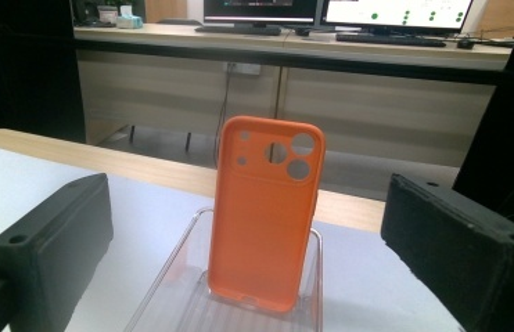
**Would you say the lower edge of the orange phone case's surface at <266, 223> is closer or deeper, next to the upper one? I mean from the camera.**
Deeper

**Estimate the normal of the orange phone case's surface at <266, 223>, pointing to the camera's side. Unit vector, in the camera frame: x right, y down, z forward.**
[-0.14, 0.22, -0.97]

